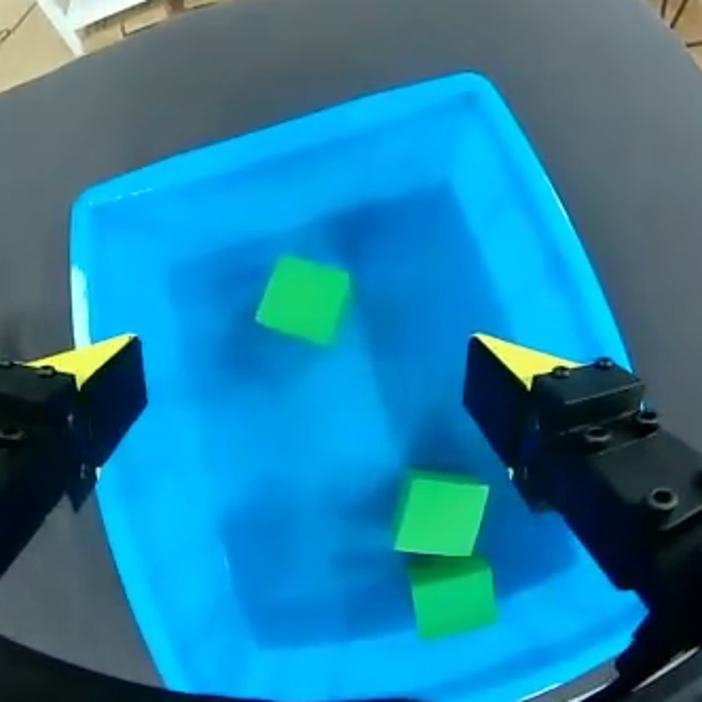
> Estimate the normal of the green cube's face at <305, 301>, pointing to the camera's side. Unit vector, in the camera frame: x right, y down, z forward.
[-0.05, -0.11, -0.99]
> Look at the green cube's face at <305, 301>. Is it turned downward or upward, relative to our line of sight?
up
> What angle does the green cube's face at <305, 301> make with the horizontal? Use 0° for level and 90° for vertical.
2 degrees
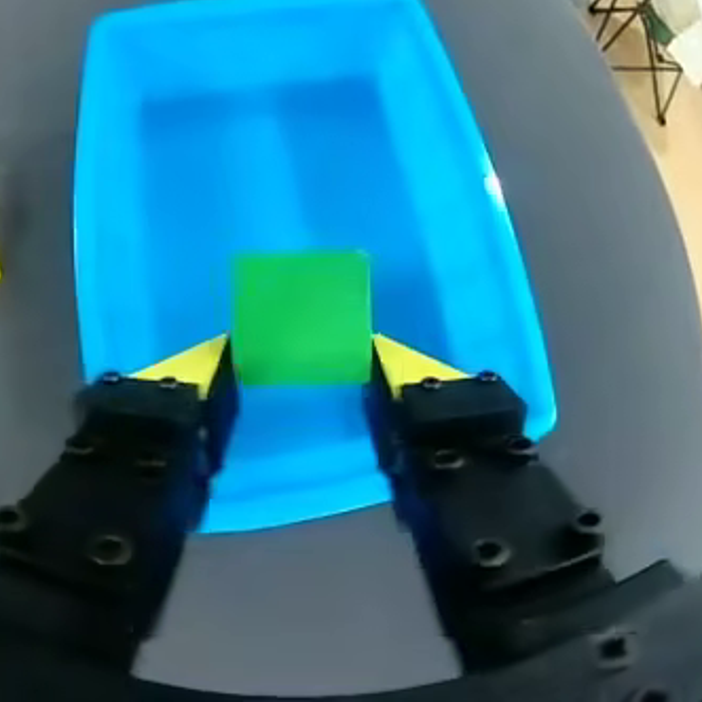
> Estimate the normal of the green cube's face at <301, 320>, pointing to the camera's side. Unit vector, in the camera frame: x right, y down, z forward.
[0.10, 0.13, -0.99]
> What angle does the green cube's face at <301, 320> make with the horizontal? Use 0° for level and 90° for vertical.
10 degrees
